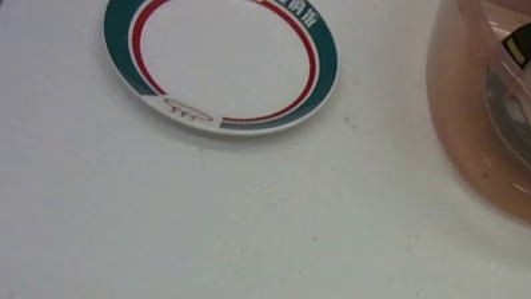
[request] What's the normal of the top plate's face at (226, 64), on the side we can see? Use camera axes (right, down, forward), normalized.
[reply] [0.06, -0.60, -0.80]
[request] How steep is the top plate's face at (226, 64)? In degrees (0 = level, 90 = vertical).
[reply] 0°
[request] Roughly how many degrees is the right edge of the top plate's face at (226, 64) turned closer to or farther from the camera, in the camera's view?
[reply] 2° farther from the camera
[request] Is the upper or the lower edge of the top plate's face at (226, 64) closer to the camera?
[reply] the lower edge
